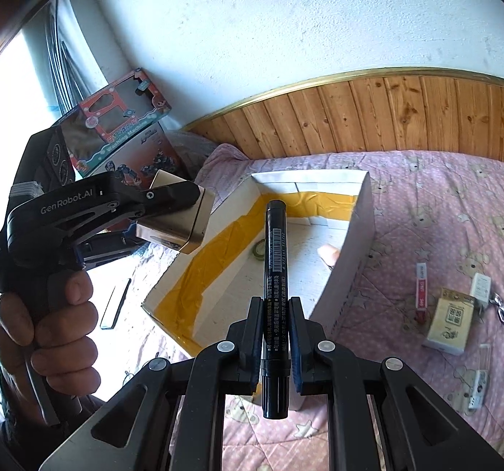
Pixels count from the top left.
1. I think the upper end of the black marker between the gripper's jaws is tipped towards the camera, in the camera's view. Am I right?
no
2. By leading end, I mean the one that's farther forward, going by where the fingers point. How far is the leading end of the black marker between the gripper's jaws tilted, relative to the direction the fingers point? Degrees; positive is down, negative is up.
-46
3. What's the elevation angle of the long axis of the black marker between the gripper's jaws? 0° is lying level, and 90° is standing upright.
15°
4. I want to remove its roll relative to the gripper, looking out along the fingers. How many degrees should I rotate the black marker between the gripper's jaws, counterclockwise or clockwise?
0°
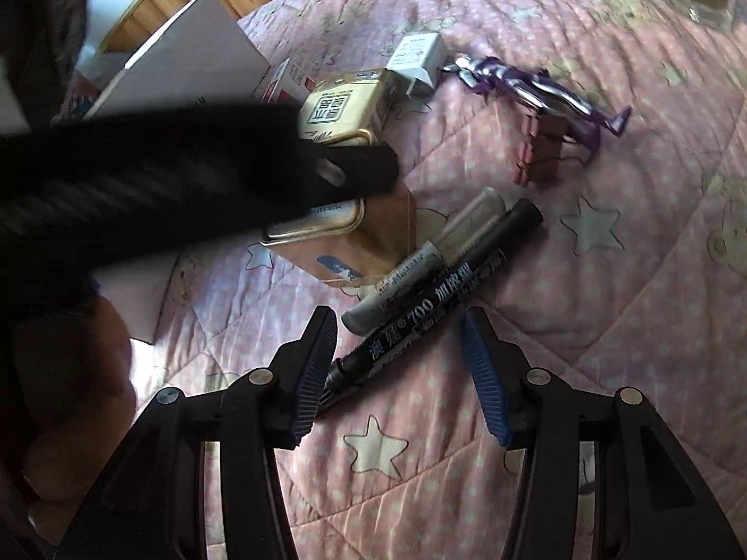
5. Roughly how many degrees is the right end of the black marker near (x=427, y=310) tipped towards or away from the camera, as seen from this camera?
3° towards the camera
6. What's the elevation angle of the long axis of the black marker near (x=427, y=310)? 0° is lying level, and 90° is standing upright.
1°
